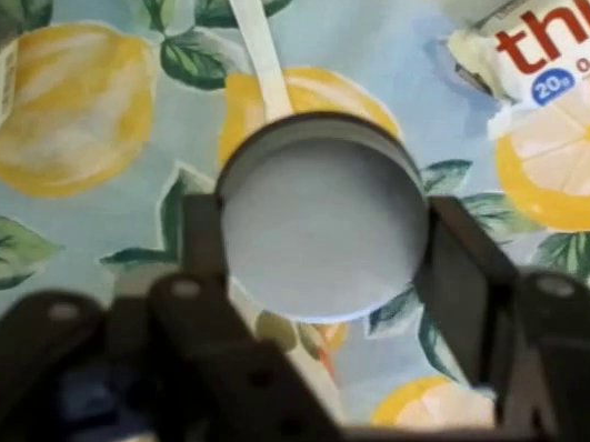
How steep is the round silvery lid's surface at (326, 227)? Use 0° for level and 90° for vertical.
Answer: 5°
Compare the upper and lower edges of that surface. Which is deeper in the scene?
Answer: lower
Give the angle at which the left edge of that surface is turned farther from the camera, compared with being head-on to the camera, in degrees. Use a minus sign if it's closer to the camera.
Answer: -5
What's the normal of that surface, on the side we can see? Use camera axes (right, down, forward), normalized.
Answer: x=0.04, y=0.36, z=-0.93
